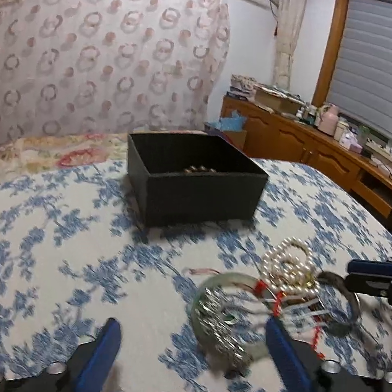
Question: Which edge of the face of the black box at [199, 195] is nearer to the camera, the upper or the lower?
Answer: upper

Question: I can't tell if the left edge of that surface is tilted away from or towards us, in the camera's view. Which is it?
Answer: towards

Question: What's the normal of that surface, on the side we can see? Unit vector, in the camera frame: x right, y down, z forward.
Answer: x=0.35, y=0.55, z=-0.76

